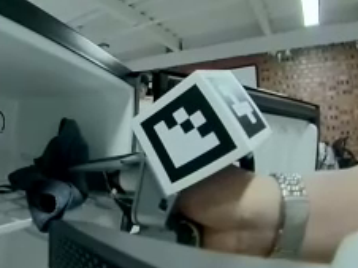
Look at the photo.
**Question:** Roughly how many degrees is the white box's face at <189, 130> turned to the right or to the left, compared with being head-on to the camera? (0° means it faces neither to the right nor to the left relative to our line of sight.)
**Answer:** 13 deg to the left

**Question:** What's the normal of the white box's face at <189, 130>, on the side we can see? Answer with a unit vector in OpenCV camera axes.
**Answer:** x=-0.26, y=-0.05, z=-0.96

